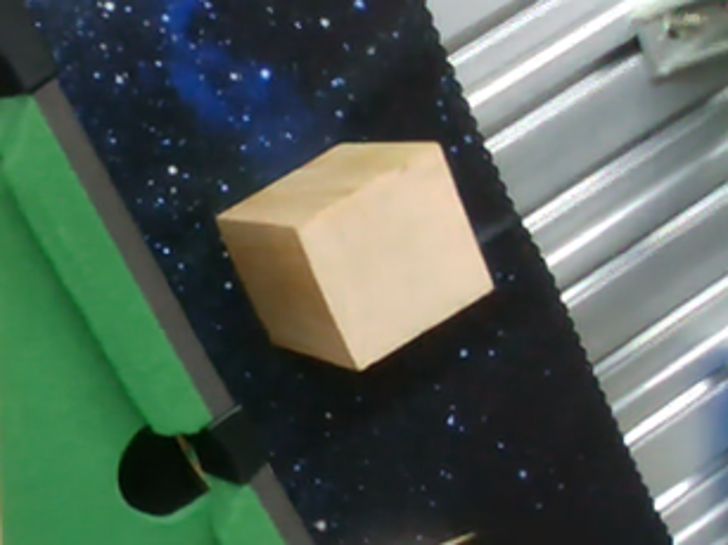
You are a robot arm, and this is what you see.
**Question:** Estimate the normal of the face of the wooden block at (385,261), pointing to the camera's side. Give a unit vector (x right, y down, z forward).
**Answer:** x=0.54, y=0.10, z=-0.84

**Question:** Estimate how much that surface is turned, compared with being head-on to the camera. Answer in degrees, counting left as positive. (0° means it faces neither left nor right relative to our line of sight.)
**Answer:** -34

